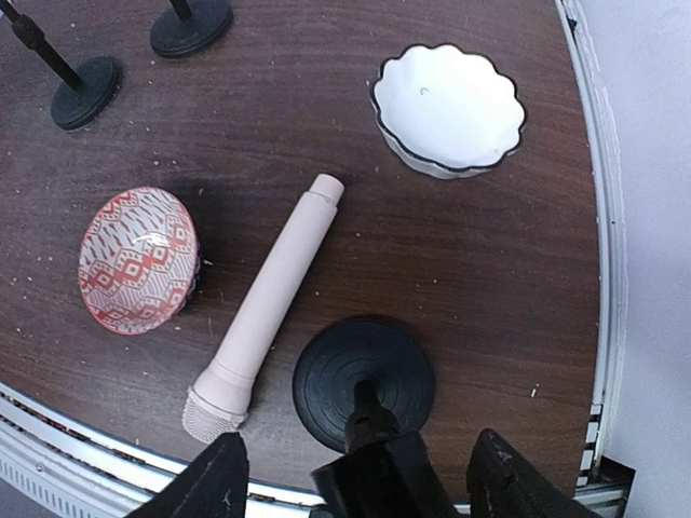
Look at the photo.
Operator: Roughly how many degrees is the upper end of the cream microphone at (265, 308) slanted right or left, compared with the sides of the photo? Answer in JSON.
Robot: {"direction": "right", "degrees": 26}
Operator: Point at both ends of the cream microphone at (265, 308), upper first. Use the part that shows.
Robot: (333, 177) and (202, 441)
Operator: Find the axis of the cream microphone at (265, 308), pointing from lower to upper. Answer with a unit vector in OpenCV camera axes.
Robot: (0.42, -0.87, 0.24)
